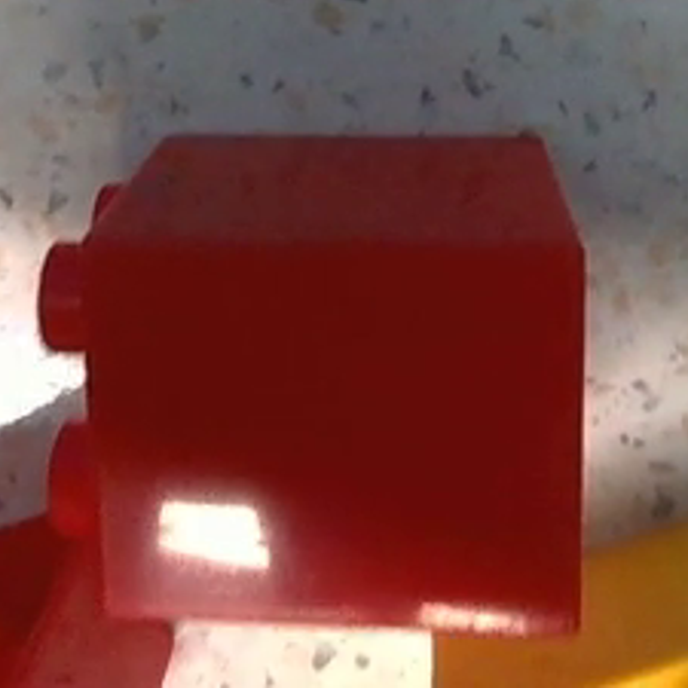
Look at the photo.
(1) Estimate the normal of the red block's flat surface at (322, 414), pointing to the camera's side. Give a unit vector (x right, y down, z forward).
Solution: [-0.06, 0.41, -0.91]
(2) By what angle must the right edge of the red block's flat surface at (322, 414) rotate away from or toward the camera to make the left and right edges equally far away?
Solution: turn it away from the camera by 5°
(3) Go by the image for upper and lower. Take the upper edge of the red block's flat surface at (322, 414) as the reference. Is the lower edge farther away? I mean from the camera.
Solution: yes
